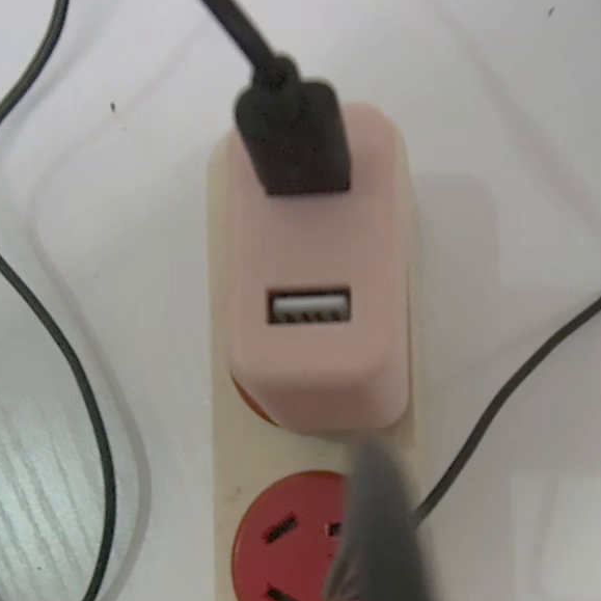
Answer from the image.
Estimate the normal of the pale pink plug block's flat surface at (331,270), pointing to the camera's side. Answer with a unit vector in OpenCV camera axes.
x=-0.21, y=-0.33, z=-0.92
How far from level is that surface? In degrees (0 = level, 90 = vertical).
2 deg
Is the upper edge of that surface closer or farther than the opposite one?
farther
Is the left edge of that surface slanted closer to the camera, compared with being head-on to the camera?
no
